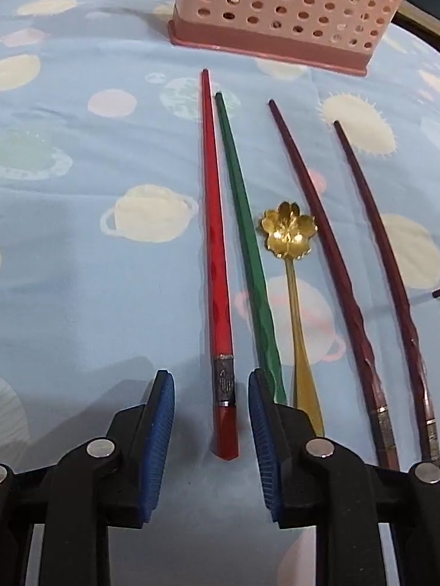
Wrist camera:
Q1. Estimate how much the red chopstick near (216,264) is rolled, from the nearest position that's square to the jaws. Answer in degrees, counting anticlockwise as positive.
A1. 3

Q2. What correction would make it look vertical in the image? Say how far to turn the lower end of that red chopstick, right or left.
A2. Turn it left by 3 degrees.

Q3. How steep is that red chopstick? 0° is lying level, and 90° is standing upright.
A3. 0 degrees.

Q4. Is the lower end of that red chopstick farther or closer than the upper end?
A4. Closer.

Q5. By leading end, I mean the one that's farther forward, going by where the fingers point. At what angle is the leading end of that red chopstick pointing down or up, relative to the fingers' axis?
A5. Up by 49 degrees.

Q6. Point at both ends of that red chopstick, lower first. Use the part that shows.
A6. (226,460) and (205,69)

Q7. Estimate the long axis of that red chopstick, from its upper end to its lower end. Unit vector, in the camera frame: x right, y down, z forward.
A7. [0.05, 0.91, -0.40]

